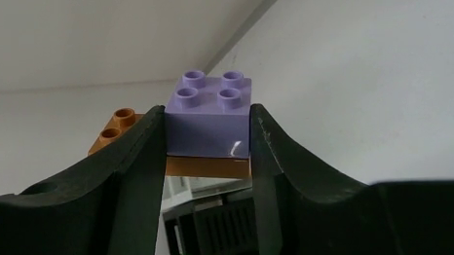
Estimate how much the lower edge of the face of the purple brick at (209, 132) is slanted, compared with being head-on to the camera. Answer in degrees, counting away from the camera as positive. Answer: 30
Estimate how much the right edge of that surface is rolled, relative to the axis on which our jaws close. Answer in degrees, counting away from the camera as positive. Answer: -4
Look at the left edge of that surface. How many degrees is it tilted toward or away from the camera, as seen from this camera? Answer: Away from the camera by 6°.
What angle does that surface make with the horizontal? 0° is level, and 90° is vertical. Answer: 61°.
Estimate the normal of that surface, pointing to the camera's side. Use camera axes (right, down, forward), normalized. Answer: x=-0.06, y=0.49, z=-0.87
